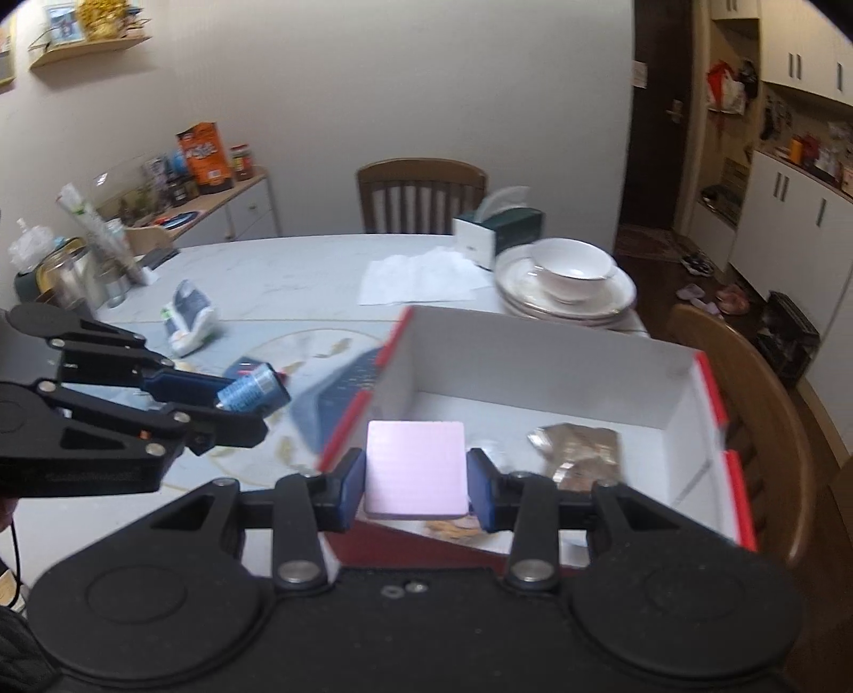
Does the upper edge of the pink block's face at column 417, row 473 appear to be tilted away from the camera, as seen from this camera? Yes.
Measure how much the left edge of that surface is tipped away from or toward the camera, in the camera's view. 0 degrees.
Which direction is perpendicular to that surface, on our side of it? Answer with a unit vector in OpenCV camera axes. [0.02, -0.59, -0.80]
